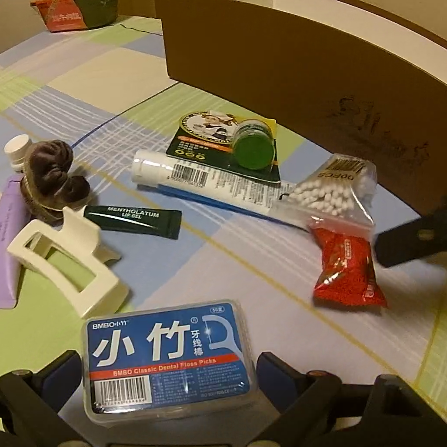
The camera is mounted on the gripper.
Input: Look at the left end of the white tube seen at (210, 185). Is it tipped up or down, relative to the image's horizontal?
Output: Up.
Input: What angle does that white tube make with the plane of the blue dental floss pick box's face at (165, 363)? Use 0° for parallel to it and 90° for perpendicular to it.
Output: 10°.
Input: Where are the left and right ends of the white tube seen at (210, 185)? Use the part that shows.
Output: (132, 164) and (286, 210)
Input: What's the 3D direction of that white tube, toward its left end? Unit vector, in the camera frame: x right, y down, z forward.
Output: x=-0.95, y=-0.30, z=-0.03
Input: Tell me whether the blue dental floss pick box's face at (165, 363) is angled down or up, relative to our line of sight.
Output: Up.
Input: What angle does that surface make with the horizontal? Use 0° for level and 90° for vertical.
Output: 1°.
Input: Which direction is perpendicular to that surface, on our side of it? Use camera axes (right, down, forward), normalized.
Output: x=0.04, y=-0.63, z=-0.78
